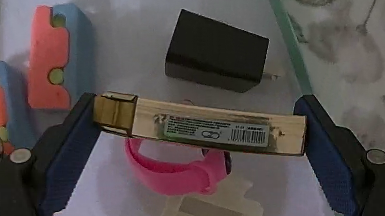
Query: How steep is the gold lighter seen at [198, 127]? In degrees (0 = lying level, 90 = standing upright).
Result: 5 deg
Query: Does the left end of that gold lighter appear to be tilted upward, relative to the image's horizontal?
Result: yes
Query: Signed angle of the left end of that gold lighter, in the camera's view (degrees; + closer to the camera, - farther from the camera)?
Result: -4
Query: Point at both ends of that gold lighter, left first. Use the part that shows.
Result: [93, 106] and [305, 137]
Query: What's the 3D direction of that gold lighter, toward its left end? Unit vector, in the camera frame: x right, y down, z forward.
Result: x=-0.99, y=-0.15, z=0.08
